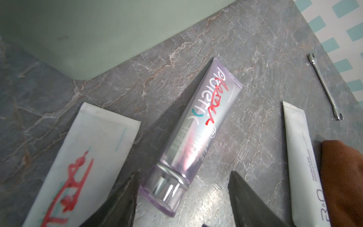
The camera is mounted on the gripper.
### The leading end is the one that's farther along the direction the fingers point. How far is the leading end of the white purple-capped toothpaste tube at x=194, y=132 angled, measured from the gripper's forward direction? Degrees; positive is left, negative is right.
-33

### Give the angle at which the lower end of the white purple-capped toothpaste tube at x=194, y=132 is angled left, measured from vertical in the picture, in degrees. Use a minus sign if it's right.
27

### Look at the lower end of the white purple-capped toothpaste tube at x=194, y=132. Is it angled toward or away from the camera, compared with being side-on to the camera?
toward the camera

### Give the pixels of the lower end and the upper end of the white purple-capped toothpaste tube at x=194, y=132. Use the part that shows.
x=156, y=207 and x=228, y=64

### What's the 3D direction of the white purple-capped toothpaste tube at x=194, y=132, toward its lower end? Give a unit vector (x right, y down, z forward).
x=-0.48, y=0.74, z=-0.46

